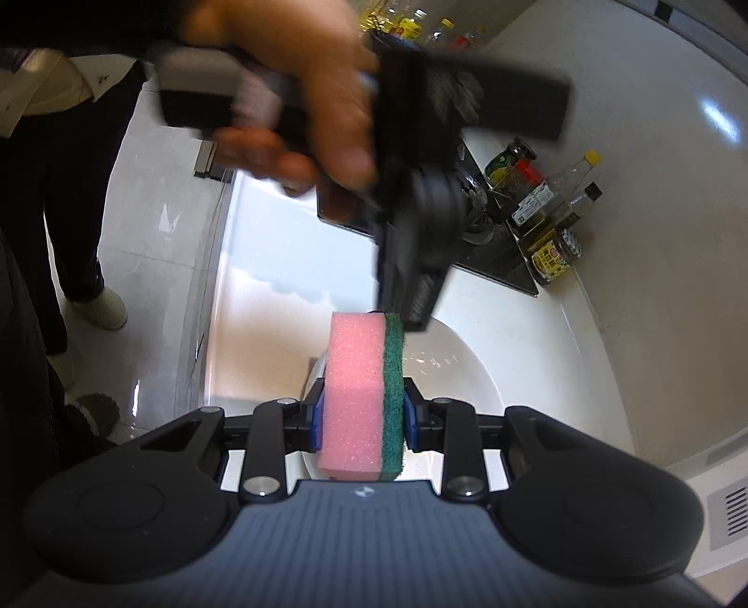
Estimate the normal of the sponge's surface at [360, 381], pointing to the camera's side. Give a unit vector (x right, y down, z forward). (-0.01, -0.56, -0.83)
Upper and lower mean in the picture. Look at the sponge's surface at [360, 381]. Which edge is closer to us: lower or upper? the lower edge
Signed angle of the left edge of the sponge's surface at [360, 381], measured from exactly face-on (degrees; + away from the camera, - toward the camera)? 3
